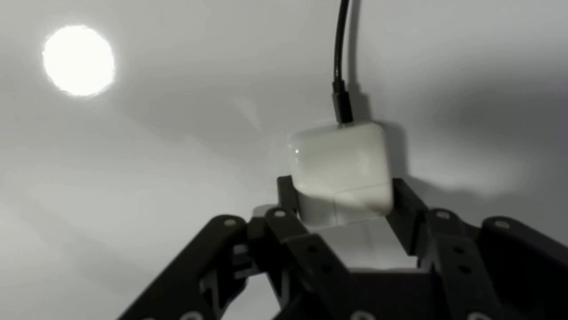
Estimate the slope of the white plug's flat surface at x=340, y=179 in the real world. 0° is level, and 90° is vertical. 12°.
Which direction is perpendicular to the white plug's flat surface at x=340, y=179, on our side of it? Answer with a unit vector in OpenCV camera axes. [0.00, -0.01, -1.00]
